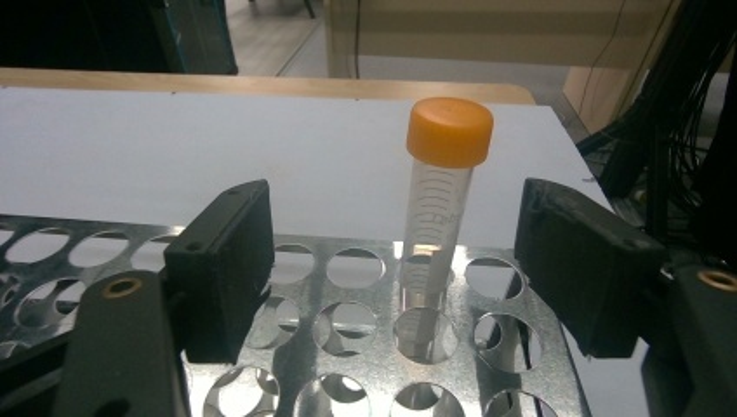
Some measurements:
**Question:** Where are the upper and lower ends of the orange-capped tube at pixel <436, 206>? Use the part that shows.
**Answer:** <452, 98> and <420, 313>

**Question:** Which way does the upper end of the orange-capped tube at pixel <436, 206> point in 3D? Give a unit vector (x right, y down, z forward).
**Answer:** x=0.01, y=-0.79, z=-0.61

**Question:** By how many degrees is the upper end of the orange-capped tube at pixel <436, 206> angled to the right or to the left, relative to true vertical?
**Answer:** 0 deg

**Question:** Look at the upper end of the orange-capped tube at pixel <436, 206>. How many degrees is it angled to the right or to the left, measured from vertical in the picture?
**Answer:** 9 deg right

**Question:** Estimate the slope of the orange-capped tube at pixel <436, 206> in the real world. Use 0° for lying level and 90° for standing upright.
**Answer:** 87 deg

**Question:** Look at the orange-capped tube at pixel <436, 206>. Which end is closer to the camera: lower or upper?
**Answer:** upper

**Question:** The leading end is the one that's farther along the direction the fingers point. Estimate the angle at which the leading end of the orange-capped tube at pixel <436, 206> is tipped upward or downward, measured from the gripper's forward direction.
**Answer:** 71 deg down

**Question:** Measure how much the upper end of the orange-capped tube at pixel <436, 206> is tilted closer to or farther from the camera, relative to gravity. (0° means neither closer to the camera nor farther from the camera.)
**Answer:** 3 deg farther

